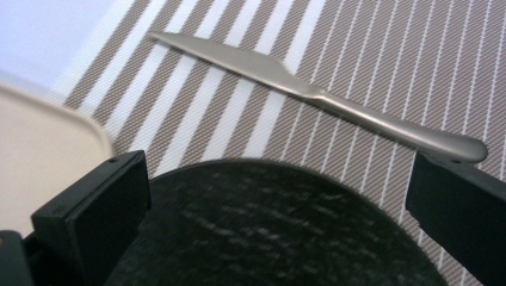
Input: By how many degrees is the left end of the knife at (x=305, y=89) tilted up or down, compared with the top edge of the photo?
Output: up by 23°
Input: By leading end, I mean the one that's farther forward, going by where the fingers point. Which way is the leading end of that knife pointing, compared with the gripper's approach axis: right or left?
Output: left
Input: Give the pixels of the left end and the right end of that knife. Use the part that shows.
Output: (x=150, y=24) and (x=480, y=164)
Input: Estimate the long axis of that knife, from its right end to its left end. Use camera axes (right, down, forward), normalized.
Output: [-0.89, -0.42, 0.15]
